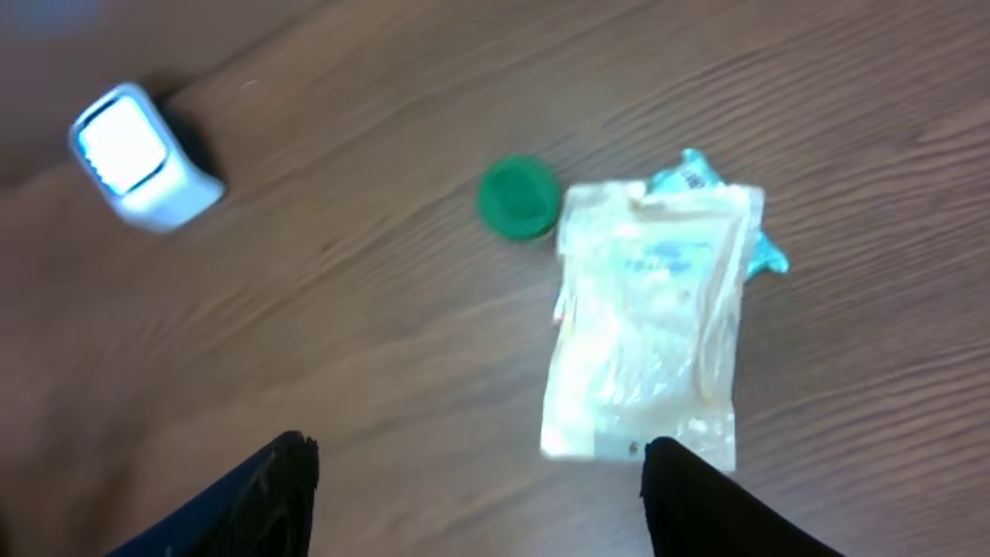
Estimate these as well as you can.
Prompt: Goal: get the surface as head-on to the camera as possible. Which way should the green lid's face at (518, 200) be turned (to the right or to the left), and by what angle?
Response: turn it to the right by 10°

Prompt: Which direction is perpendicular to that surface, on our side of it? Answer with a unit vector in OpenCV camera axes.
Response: [-0.21, -0.04, -0.98]

